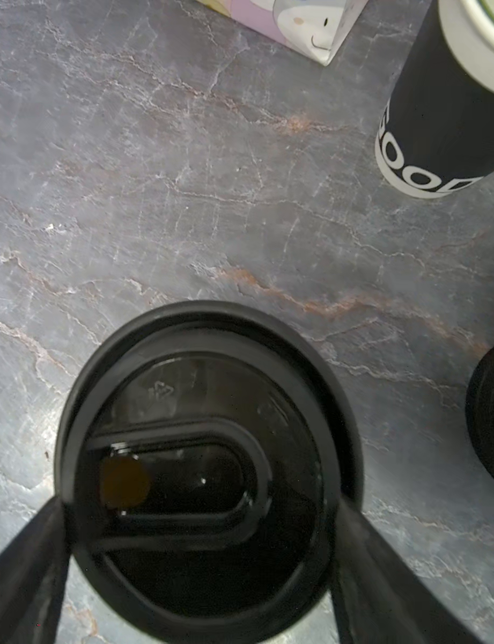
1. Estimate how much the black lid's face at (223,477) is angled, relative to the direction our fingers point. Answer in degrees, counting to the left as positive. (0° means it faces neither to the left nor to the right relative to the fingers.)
11
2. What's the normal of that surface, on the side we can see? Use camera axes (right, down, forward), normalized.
(-0.01, -0.04, -1.00)
